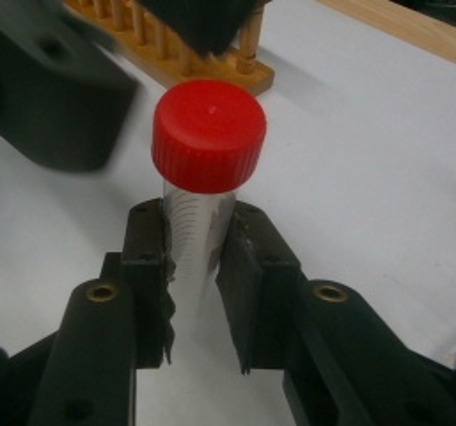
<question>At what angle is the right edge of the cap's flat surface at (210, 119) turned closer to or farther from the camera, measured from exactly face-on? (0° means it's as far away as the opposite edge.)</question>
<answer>5° farther.</answer>
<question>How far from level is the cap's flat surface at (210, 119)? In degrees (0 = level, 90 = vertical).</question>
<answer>7°.</answer>
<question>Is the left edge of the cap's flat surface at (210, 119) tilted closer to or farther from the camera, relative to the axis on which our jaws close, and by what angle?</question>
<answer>3° farther.</answer>
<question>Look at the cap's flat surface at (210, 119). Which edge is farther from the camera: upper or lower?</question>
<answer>Upper.</answer>
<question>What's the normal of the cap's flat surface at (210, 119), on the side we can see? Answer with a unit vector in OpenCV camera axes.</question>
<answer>x=0.12, y=-0.48, z=-0.87</answer>
